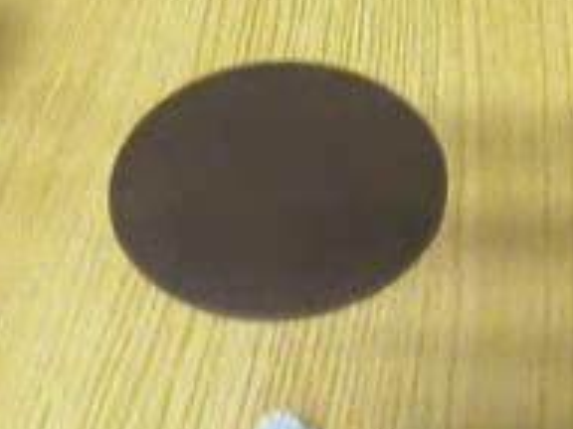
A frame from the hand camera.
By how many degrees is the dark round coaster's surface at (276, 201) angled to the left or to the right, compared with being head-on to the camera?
Left by 5°
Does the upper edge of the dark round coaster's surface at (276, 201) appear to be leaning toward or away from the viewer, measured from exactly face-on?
Away
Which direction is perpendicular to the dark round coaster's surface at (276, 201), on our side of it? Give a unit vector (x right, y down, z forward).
x=-0.06, y=-0.57, z=-0.82
